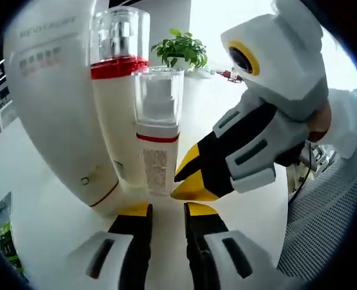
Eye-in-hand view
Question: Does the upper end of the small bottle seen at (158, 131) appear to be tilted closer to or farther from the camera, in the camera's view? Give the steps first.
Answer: Ends: upper (157, 66); lower (161, 195)
Axis, lower to upper (right, down, forward): (0.06, -0.80, -0.59)
Result: Closer.

